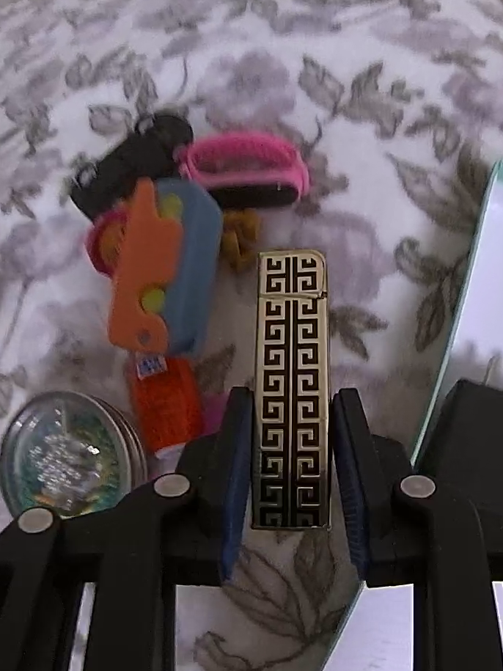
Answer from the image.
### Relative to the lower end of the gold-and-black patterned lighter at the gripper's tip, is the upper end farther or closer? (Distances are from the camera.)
Farther

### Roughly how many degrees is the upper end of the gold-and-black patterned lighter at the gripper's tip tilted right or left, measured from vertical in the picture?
0 degrees

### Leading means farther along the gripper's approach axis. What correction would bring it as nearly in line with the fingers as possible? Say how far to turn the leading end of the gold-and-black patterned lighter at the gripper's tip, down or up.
Turn it down by 45 degrees

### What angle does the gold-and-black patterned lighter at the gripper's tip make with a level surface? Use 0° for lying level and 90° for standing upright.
5 degrees

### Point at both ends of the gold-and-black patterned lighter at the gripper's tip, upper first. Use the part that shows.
(292, 250) and (290, 528)

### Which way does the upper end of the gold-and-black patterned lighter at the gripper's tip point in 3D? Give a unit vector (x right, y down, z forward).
(0.04, -0.92, 0.40)

